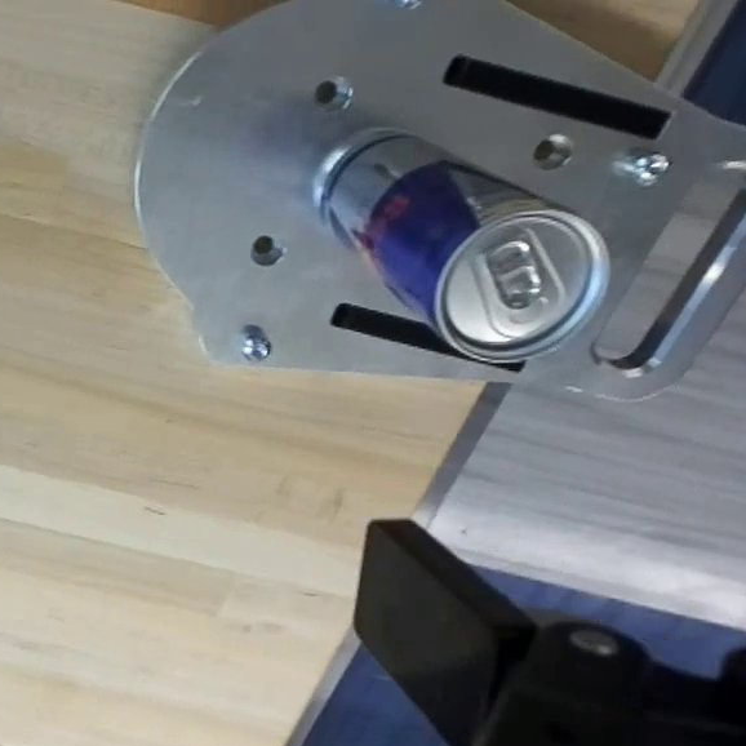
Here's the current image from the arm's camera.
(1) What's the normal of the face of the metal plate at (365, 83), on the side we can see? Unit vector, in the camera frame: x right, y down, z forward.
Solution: x=0.33, y=0.37, z=-0.87
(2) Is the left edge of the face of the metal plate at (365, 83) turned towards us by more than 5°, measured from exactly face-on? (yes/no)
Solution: Yes.
